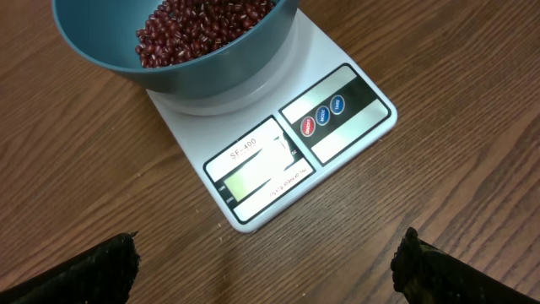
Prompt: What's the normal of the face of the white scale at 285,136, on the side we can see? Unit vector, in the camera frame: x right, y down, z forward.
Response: (-0.10, -0.23, -0.97)

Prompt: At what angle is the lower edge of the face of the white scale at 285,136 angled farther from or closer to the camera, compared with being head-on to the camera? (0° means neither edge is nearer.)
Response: closer to the camera by 17°

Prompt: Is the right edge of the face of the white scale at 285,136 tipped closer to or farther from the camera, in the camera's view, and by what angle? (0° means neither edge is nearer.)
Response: closer to the camera by 3°

